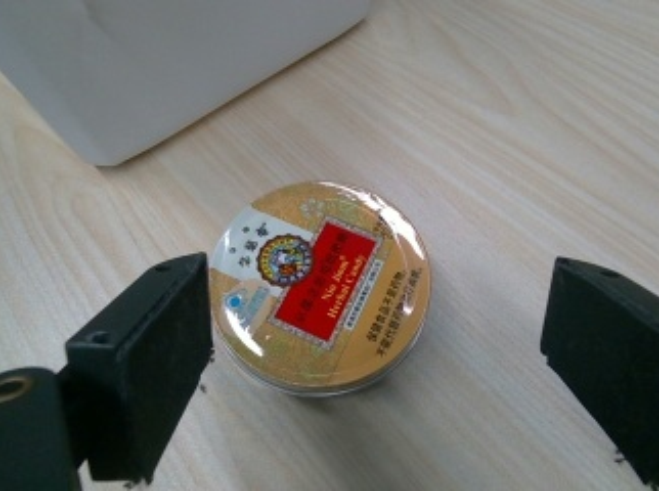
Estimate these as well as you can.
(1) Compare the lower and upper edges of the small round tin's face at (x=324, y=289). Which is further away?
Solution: the upper edge
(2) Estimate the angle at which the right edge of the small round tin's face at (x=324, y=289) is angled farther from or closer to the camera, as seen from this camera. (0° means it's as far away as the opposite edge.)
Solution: closer to the camera by 2 degrees
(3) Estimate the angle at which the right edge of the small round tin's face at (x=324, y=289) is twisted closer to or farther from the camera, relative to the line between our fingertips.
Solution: closer to the camera by 2 degrees
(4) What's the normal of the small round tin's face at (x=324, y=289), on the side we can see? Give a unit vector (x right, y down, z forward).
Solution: [-0.03, -0.46, -0.89]
